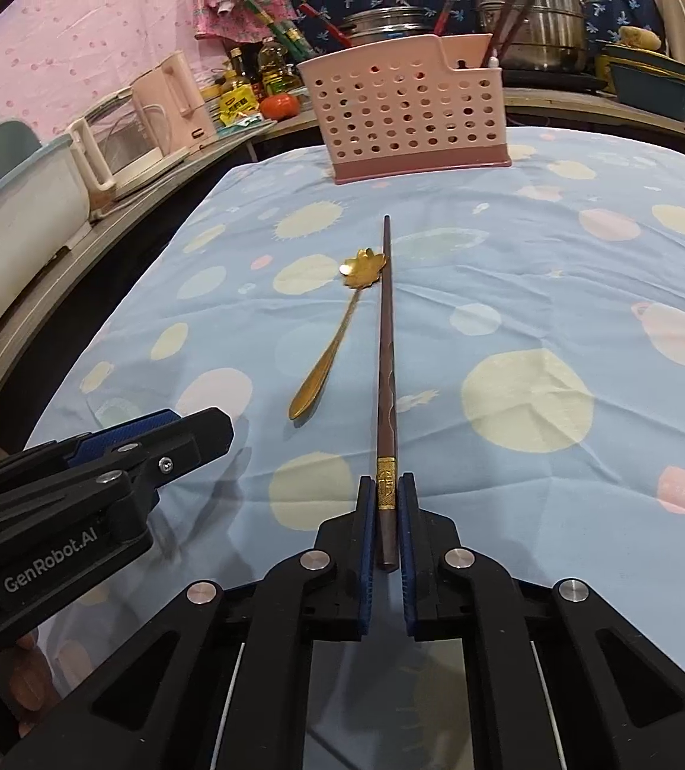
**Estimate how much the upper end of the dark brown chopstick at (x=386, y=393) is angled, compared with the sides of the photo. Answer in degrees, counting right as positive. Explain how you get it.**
Ends: upper (x=386, y=215); lower (x=387, y=571)
Result: 0

